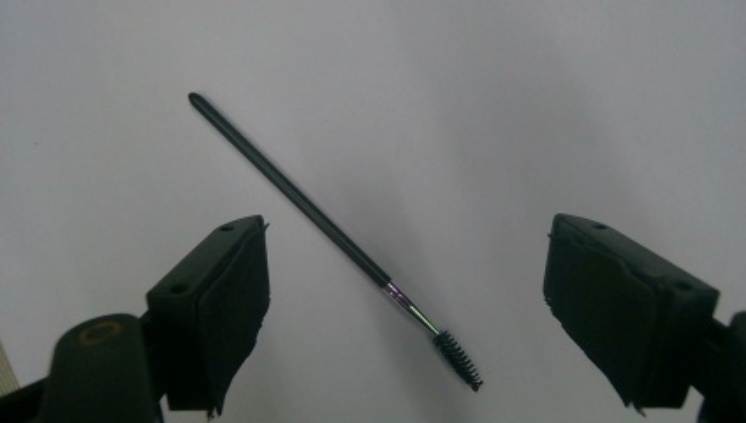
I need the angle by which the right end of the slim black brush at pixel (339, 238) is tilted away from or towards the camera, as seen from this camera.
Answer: 3° towards
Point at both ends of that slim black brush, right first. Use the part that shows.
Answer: (485, 380) and (191, 93)
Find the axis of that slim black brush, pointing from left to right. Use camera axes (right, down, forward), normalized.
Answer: x=0.72, y=0.70, z=-0.02
